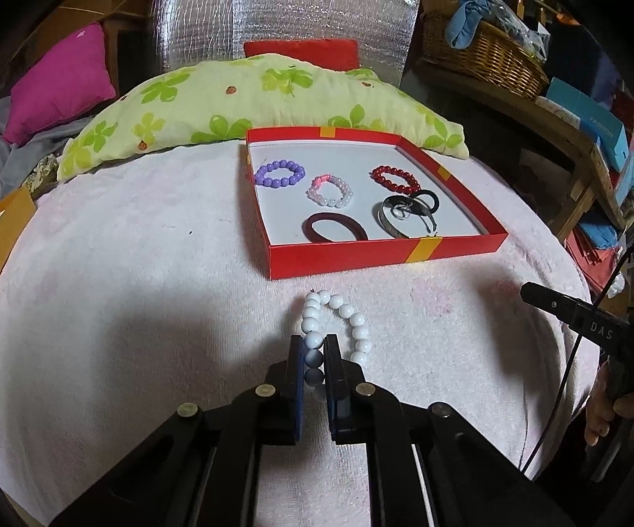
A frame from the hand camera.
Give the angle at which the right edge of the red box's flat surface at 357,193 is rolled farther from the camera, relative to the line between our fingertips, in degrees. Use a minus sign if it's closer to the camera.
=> 5
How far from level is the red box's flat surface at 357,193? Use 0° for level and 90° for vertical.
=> 0 degrees
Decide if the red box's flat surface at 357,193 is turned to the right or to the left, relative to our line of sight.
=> right
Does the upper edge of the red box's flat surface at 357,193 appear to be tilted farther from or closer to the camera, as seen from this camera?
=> farther
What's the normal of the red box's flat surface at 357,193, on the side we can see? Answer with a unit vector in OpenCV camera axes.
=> (0.13, -0.67, -0.73)
